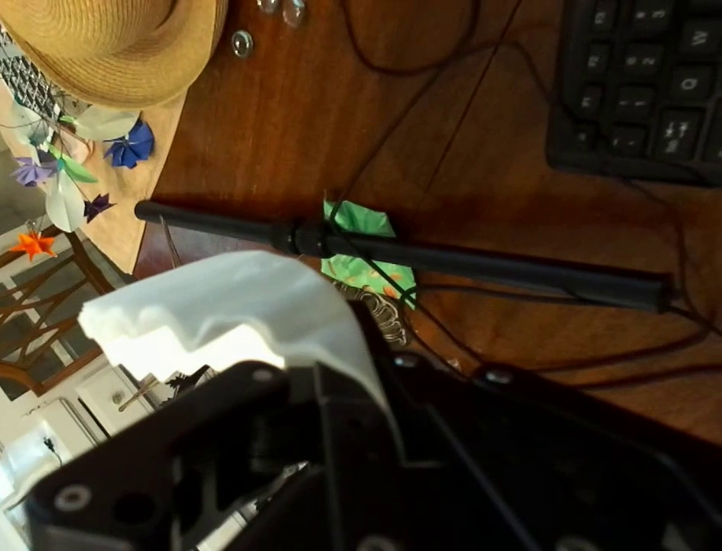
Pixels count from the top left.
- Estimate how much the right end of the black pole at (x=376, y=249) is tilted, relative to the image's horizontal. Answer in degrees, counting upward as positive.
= -9
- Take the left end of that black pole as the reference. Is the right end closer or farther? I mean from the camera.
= closer
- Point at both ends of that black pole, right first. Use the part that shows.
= (x=675, y=298) and (x=134, y=208)
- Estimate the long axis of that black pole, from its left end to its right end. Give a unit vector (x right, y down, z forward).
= [0.74, 0.17, -0.65]
